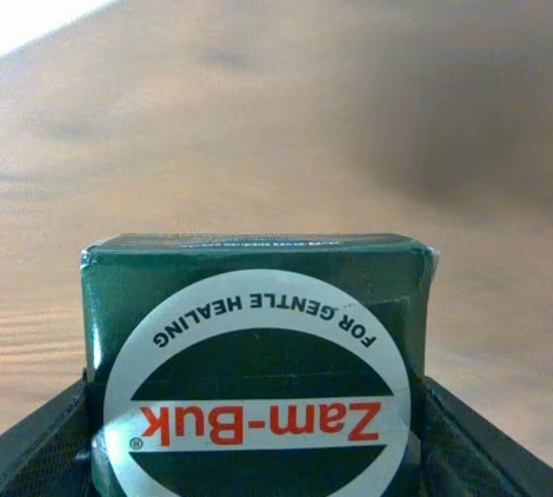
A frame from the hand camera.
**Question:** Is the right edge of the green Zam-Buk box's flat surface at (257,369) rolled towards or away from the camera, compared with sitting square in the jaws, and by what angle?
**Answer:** 3 degrees away

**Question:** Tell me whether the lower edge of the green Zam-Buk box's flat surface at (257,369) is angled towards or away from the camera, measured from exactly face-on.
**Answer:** away

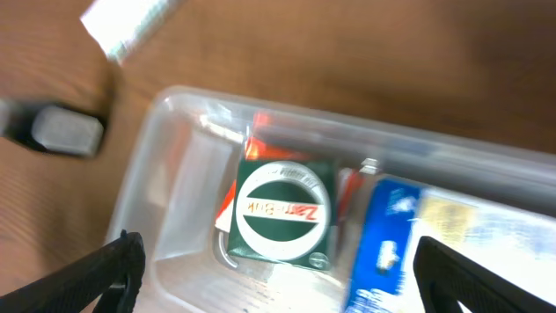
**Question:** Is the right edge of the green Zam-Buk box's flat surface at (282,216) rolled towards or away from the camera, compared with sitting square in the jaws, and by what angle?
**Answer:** 16 degrees towards

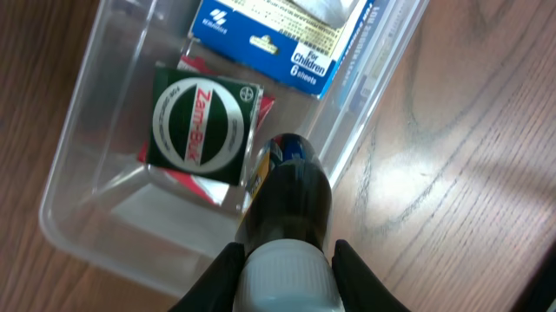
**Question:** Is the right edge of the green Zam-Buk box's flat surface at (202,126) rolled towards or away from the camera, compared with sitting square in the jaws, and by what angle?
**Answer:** 3 degrees towards

